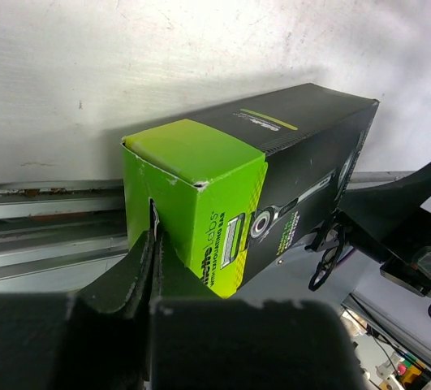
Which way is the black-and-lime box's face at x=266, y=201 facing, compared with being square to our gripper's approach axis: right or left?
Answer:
right
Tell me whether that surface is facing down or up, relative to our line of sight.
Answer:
down
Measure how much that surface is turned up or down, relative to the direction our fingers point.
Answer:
14° up
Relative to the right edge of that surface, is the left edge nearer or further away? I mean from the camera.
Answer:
nearer
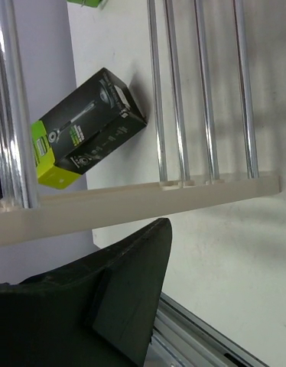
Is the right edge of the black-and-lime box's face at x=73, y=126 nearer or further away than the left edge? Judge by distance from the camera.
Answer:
nearer
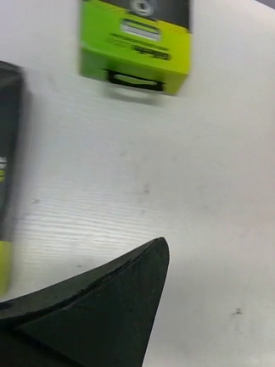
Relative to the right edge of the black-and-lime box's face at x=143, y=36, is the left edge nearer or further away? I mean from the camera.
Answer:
nearer
